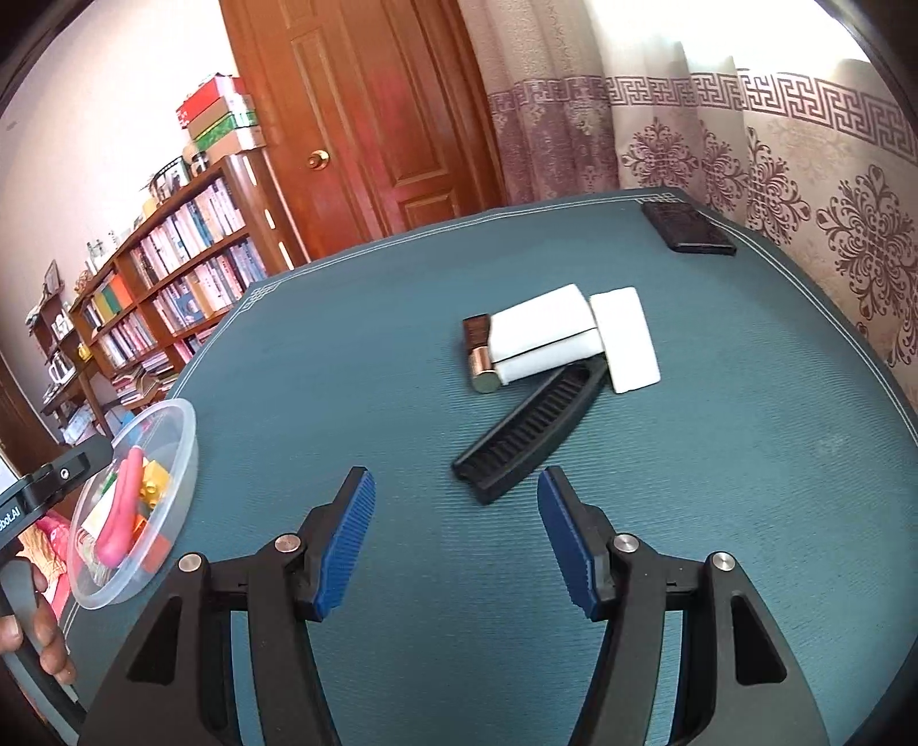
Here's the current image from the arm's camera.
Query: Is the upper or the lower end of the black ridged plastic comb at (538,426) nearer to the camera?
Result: The lower end.
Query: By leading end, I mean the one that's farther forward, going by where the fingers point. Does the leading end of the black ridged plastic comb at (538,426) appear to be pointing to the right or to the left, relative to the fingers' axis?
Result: To the right.
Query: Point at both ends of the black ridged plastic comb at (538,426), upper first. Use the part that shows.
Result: (603,357) and (469,492)
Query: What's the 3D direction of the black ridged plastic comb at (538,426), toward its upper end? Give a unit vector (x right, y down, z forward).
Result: (0.73, -0.59, 0.35)
